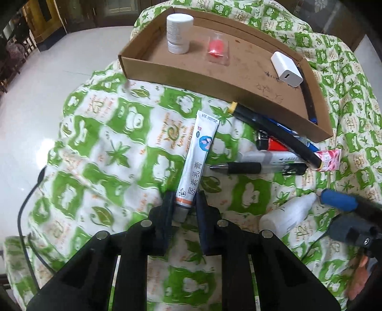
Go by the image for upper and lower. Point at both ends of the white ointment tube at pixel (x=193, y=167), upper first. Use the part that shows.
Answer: (x=209, y=113) and (x=176, y=221)
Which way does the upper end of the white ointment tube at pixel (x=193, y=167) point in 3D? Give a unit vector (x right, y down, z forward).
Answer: x=0.28, y=-0.89, z=0.35
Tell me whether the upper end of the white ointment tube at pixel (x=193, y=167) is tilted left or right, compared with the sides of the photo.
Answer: right
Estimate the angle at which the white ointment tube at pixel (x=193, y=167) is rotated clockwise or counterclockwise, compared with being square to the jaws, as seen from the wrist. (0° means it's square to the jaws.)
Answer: 20° clockwise
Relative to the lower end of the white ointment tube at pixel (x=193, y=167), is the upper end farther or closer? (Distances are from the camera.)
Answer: farther
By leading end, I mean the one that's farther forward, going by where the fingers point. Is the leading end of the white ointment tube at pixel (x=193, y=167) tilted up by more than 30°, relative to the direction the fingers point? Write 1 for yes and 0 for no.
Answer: 1
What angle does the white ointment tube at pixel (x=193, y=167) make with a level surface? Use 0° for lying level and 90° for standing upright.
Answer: 4°
